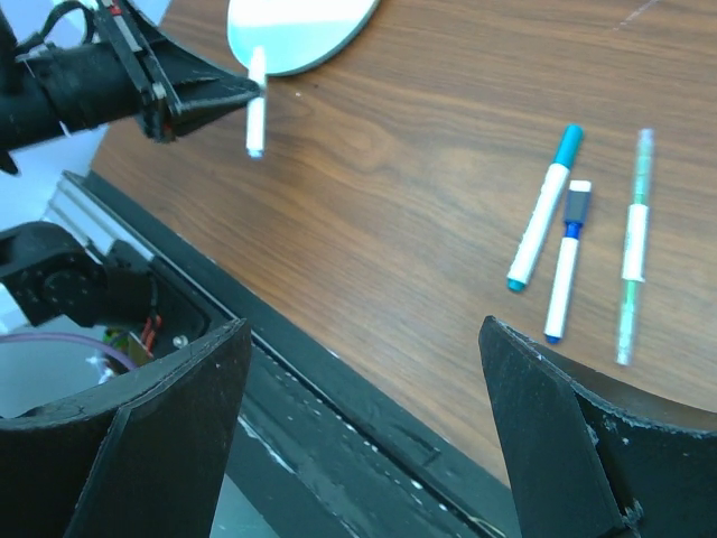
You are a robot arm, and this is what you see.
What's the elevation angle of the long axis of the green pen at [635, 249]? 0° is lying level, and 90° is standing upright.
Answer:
1°
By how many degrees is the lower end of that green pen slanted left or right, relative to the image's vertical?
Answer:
6° left
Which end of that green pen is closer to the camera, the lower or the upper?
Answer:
lower
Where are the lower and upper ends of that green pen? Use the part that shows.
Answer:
[622, 365] and [647, 129]
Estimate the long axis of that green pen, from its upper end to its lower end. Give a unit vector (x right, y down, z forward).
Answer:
x=-0.19, y=0.97, z=-0.14
